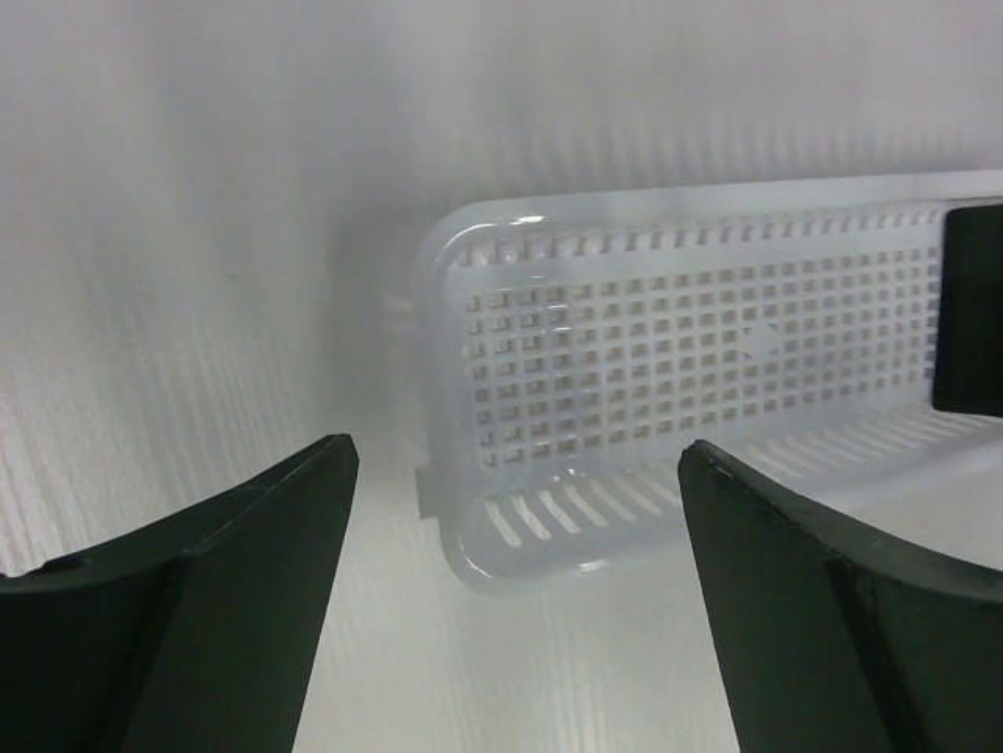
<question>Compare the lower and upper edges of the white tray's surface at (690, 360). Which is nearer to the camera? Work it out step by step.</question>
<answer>Normal (right, down, forward): (0.31, 0.14, -0.94)
Result: The upper edge.</answer>
